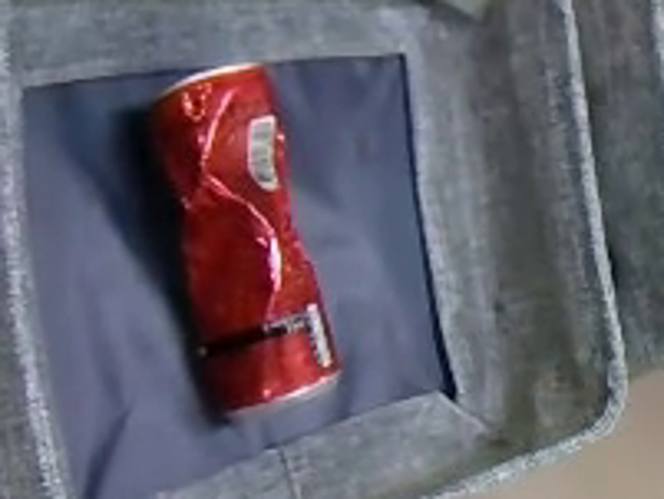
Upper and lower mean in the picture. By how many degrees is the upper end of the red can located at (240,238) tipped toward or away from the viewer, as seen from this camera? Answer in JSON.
{"direction": "none", "degrees": 0}
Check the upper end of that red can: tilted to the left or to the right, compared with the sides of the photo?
left
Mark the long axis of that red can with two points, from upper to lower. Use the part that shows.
(208,70) and (281,404)
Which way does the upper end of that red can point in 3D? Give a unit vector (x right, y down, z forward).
x=-0.25, y=-0.97, z=-0.03
